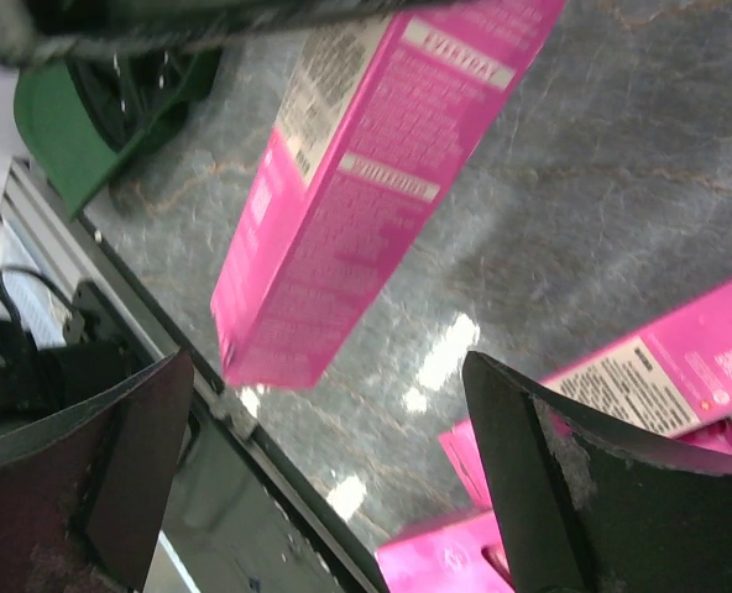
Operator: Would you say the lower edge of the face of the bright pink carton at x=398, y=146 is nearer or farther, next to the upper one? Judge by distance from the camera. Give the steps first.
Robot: Normal (right, down, forward): x=0.21, y=0.70, z=-0.69
Result: Farther
